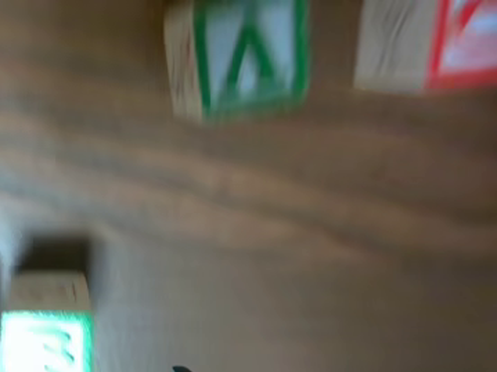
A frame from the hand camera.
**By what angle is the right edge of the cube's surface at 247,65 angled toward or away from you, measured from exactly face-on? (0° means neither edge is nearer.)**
Away by 21°

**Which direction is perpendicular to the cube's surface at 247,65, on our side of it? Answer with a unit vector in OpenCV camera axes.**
x=0.36, y=0.24, z=-0.90

